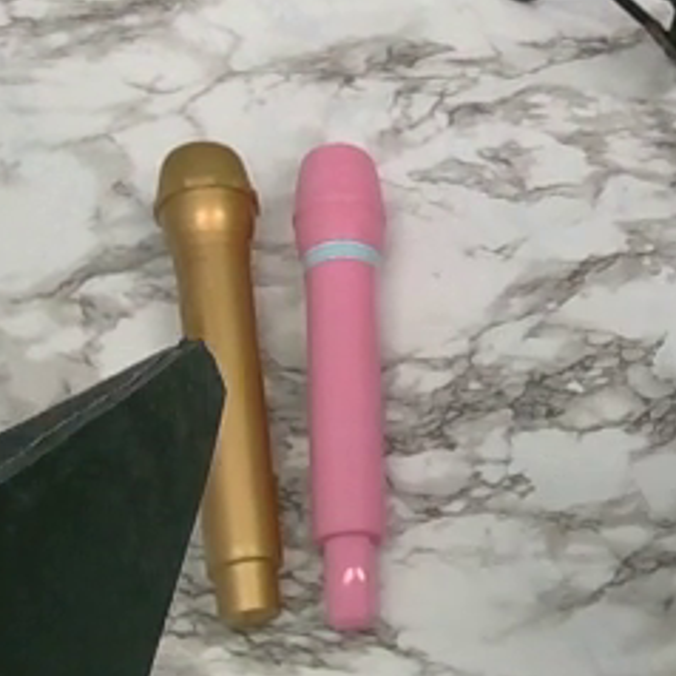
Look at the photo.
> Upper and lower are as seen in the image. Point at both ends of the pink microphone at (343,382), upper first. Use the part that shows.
(334,146) and (354,630)
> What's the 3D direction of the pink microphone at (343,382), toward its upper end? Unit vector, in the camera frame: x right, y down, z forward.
x=-0.04, y=-0.90, z=0.44
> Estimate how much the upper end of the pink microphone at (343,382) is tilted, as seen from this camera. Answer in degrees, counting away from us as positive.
25
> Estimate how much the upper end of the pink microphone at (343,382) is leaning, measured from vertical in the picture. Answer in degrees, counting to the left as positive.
2
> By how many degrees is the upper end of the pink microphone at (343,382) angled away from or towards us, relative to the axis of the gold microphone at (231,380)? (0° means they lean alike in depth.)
0°
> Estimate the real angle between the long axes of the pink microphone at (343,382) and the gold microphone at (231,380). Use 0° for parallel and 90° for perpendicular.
6°
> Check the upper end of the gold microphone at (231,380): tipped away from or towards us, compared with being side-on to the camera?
away
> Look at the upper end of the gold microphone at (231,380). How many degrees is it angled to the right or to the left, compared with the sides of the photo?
left by 6°
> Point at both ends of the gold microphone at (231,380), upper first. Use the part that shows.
(205,142) and (259,625)
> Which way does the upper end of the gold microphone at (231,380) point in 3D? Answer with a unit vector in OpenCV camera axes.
x=-0.15, y=-0.89, z=0.43
